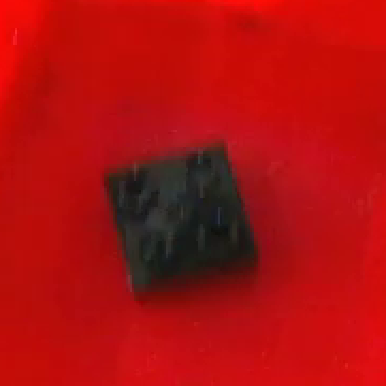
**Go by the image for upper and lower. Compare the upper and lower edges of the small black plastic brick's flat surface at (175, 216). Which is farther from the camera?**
the upper edge

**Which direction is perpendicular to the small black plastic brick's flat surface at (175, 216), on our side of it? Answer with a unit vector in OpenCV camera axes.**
[-0.11, -0.28, -0.95]

